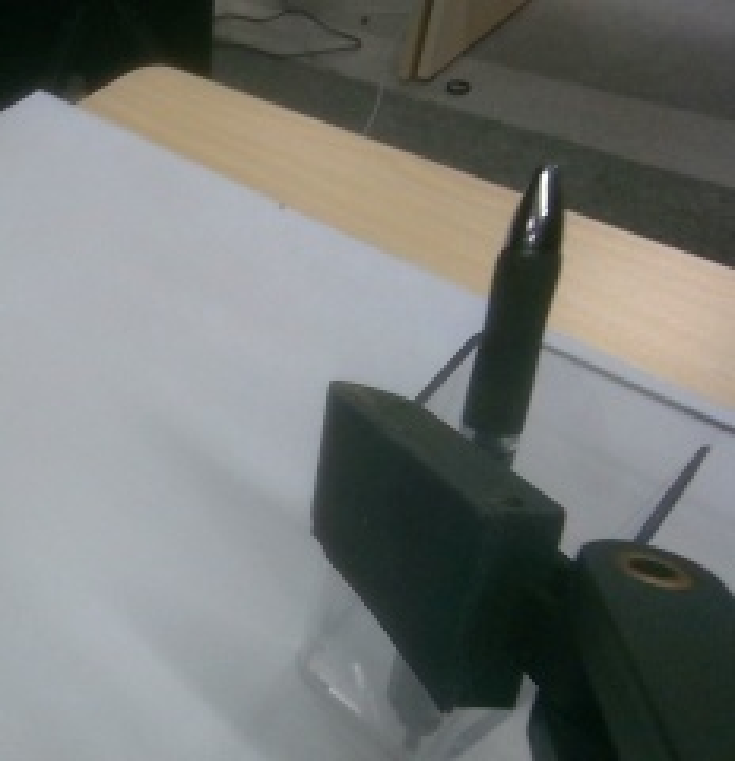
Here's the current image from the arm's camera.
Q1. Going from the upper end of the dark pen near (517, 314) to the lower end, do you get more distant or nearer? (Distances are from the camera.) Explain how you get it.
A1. Ends: lower (486, 453); upper (550, 166)
Axis, upper to lower (right, down, forward): x=-0.13, y=0.93, z=0.33
Result: more distant

